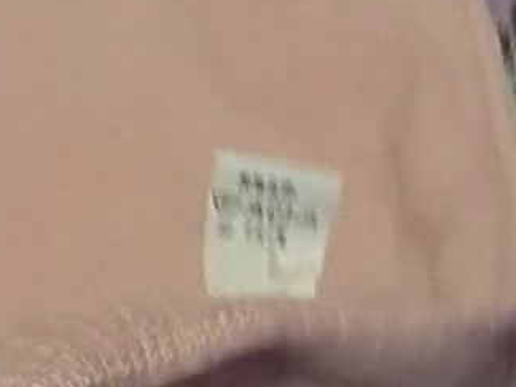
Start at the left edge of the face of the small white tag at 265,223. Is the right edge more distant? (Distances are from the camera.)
no

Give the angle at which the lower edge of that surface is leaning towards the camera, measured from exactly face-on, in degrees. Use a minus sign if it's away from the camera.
29

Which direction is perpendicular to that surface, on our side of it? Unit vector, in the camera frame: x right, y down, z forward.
x=-0.26, y=-0.49, z=-0.83

